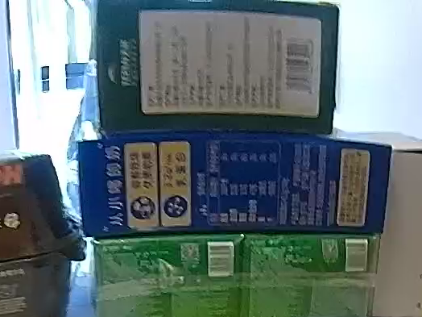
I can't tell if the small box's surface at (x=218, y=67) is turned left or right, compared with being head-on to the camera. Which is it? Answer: right
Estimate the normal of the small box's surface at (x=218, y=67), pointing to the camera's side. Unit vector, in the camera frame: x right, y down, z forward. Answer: (0.17, 0.13, -0.98)
